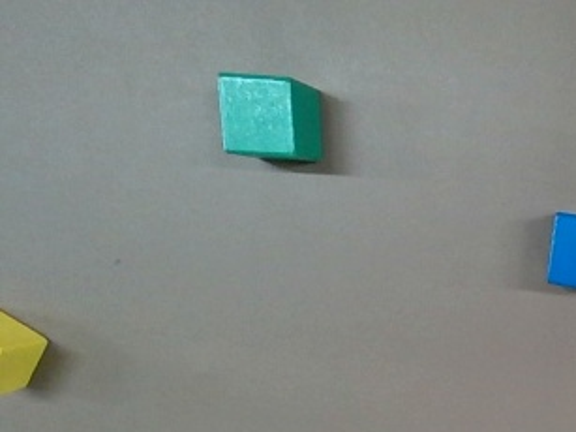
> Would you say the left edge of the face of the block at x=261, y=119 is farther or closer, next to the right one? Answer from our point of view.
Farther
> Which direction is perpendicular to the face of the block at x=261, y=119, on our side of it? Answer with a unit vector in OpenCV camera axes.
[-0.37, 0.05, -0.93]
